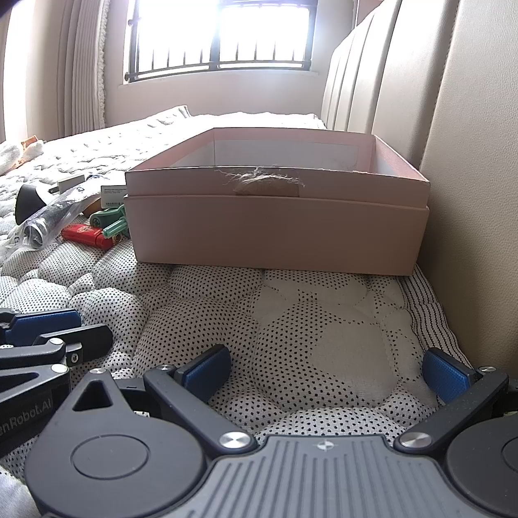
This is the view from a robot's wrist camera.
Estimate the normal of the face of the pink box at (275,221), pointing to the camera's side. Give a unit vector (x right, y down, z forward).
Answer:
x=-0.17, y=0.50, z=-0.85
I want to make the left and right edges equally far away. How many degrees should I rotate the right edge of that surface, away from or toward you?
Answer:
turn it away from me by 8°
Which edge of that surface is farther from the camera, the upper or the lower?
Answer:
lower
